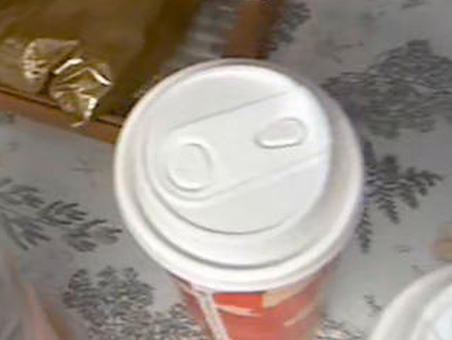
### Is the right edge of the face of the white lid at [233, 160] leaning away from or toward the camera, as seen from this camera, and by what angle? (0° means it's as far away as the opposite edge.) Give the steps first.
Normal (right, down, forward): [-0.07, -0.38, -0.92]
Result: toward the camera by 4 degrees

